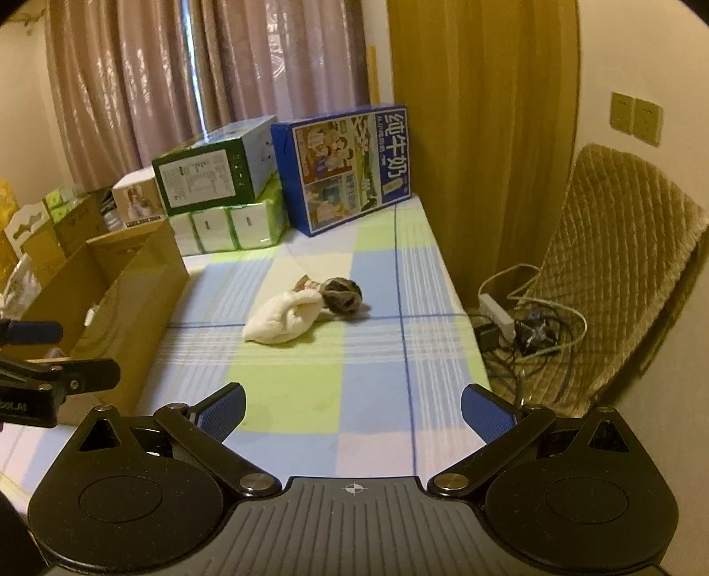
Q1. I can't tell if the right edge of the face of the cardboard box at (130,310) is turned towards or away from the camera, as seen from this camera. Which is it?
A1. away

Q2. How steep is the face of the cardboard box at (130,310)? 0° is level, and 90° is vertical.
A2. 88 degrees

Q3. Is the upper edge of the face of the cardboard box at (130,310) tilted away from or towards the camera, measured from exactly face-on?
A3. away

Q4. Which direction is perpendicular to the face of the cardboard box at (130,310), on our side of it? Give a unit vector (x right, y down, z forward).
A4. x=0.99, y=-0.11, z=0.05

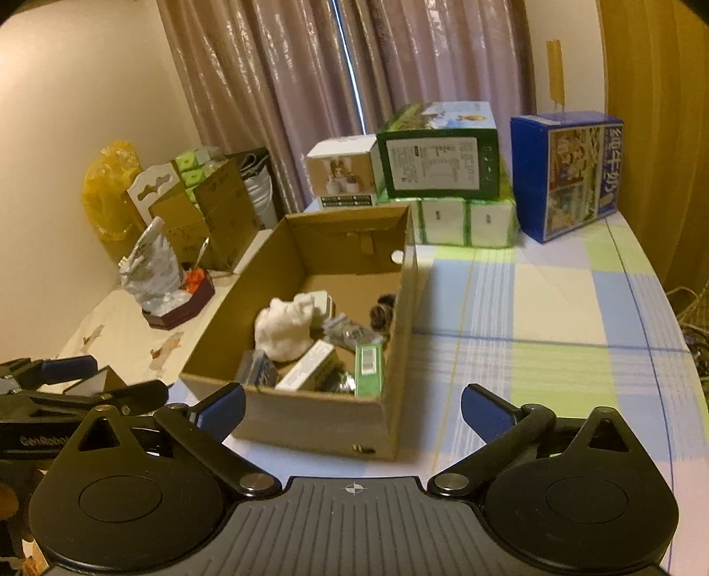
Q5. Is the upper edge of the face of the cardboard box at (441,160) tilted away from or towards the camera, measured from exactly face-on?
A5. towards

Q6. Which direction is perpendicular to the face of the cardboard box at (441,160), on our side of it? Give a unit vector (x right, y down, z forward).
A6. x=-0.31, y=0.64, z=-0.70

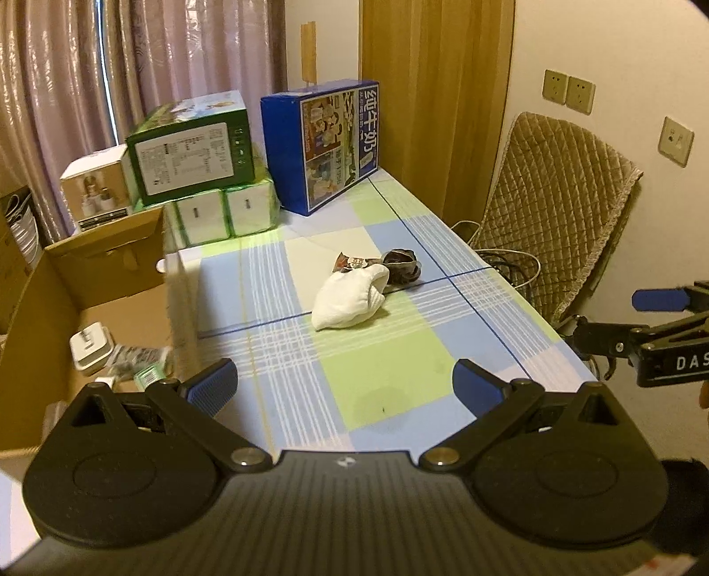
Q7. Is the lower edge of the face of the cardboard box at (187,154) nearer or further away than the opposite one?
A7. further away

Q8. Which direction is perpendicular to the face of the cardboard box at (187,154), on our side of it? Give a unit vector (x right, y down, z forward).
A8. x=0.35, y=0.63, z=-0.70

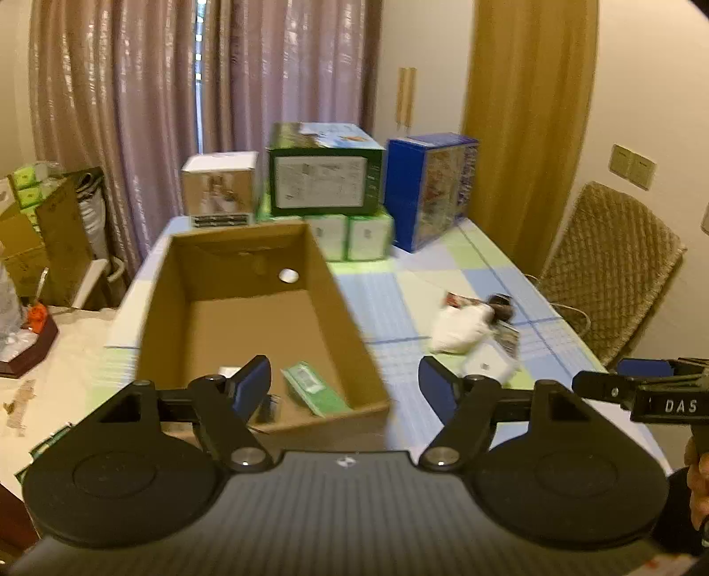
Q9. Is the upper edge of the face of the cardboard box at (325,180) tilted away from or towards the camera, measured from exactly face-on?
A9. towards

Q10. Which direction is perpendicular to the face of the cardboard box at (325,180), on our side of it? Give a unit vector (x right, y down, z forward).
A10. x=0.19, y=0.59, z=-0.79

